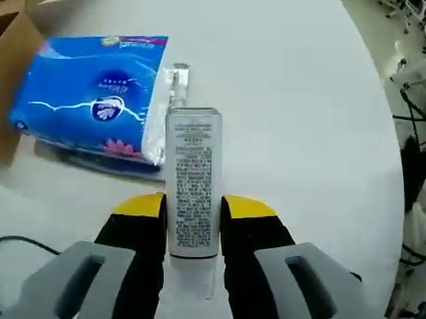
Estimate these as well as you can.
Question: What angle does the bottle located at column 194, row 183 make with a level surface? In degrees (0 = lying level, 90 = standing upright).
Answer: 21 deg

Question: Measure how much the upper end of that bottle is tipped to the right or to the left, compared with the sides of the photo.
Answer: 0 deg

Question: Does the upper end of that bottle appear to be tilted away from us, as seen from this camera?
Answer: no

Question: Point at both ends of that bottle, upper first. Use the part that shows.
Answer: column 193, row 106 and column 194, row 258

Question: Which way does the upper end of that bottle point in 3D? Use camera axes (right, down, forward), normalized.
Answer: (-0.01, -0.99, -0.13)

